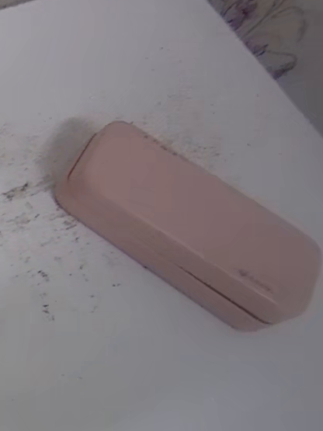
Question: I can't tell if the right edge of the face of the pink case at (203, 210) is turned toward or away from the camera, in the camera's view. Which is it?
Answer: away from the camera

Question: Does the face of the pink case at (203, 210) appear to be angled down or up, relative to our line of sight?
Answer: up

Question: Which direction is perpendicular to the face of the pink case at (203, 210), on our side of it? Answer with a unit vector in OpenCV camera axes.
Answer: [0.63, -0.44, -0.64]

